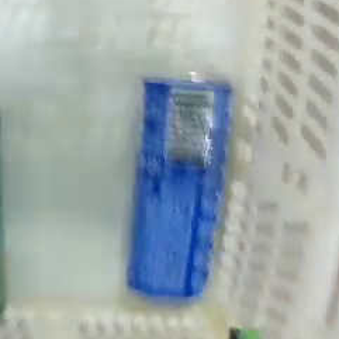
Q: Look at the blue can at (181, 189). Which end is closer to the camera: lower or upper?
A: upper
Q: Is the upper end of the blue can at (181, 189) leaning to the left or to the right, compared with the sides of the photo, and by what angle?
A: right by 7 degrees
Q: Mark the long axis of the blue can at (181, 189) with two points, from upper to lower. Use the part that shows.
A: (192, 78) and (167, 300)
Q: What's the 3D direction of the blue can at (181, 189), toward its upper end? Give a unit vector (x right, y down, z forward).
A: x=0.11, y=-0.98, z=-0.14
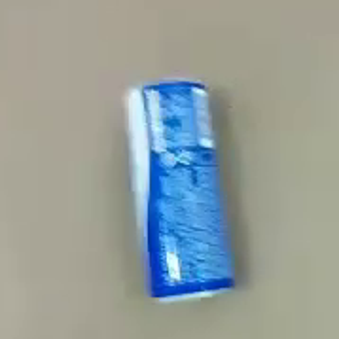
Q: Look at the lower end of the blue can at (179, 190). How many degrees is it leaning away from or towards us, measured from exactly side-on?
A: towards by 8 degrees
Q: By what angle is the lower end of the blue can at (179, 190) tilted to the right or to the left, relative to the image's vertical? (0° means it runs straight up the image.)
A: right by 6 degrees
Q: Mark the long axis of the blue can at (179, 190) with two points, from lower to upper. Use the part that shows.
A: (191, 298) and (168, 81)
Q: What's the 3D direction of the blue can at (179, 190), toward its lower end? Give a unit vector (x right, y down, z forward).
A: x=0.10, y=0.98, z=-0.16
